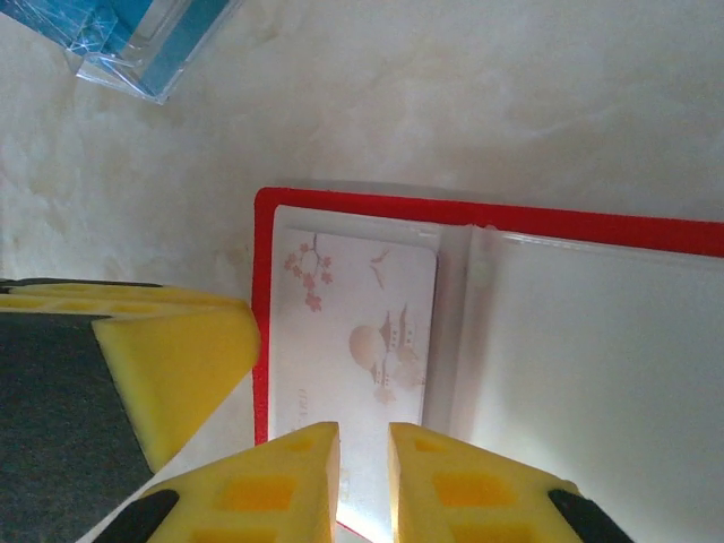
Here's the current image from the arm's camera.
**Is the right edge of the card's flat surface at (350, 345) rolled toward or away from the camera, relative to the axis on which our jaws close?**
Toward the camera

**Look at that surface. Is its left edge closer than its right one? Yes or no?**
No

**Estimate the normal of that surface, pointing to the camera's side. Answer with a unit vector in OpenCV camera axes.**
(-0.61, 0.05, -0.79)

